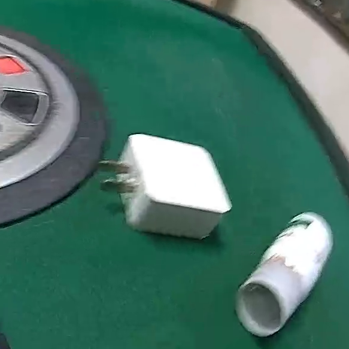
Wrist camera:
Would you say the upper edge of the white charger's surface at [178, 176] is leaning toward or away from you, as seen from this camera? Away from me.
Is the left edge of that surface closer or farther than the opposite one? Closer.
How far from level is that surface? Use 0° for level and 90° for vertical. 4 degrees.
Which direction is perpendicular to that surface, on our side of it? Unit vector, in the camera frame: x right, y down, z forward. [0.45, -0.63, -0.63]
